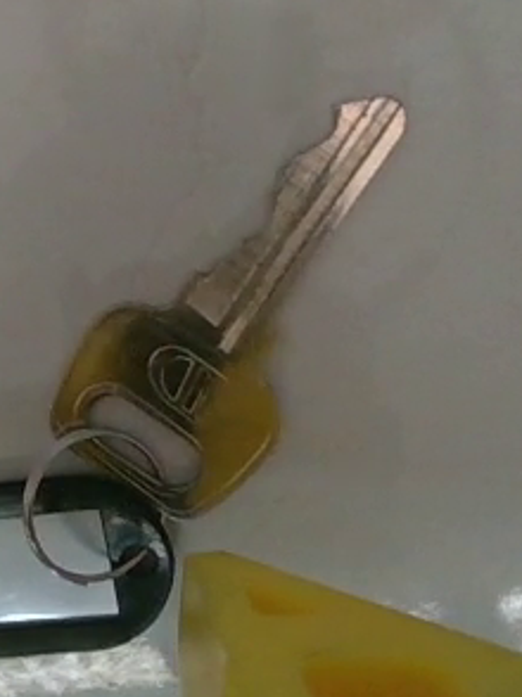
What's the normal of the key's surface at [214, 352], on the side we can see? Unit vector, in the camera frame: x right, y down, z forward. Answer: (0.09, 0.21, -0.97)
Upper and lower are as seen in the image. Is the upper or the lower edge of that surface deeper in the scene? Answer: the lower edge
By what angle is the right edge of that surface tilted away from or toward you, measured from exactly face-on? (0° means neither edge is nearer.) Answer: away from me by 3°
